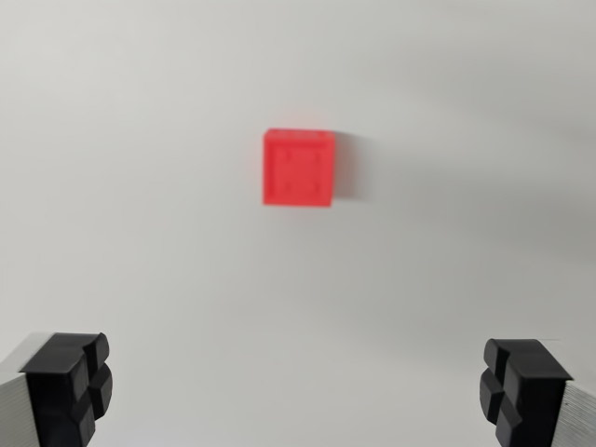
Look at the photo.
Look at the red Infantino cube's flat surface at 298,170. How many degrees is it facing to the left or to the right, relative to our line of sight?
right by 1 degree
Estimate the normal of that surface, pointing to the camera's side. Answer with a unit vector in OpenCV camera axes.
(0.01, 0.23, -0.97)
